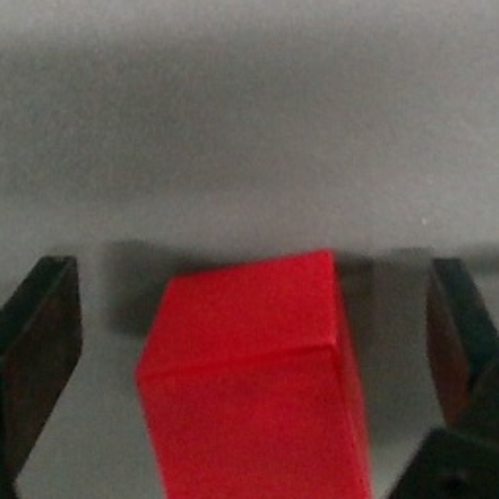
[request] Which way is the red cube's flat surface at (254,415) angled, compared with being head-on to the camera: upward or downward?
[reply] Down
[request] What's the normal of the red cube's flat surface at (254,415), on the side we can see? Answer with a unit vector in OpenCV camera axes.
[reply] [-0.05, 0.43, -0.90]
